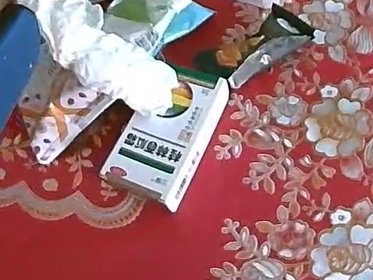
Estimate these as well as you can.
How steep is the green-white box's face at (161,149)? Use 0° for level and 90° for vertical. 1°
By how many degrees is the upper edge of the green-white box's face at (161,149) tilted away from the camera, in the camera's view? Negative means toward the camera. 24
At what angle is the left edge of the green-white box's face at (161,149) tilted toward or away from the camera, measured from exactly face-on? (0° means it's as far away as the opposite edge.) away from the camera by 12°
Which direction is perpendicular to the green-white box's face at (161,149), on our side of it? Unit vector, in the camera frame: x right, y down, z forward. [-0.14, -0.42, -0.90]
